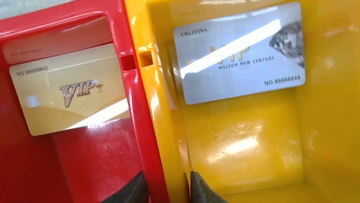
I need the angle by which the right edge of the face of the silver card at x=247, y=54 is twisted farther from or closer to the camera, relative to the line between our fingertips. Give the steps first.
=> Normal (right, down, forward): x=-0.06, y=0.07, z=-1.00
Line between the fingertips: x=1.00, y=0.01, z=0.01
Result: closer to the camera by 4 degrees
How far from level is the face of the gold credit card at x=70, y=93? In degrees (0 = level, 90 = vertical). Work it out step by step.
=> Normal (right, down, forward): x=-0.06, y=0.07, z=-1.00
Up: x=-0.06, y=0.07, z=-1.00
Result: 0 degrees
